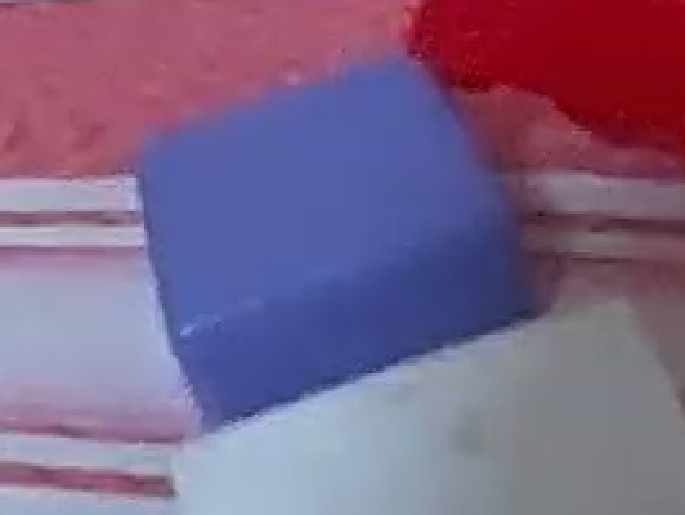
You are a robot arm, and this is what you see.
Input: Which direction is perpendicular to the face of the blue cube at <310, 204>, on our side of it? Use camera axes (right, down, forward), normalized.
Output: [-0.28, -0.70, -0.65]
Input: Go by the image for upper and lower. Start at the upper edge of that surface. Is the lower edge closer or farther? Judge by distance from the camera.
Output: Closer.
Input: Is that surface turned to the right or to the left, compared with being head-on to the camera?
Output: Left.
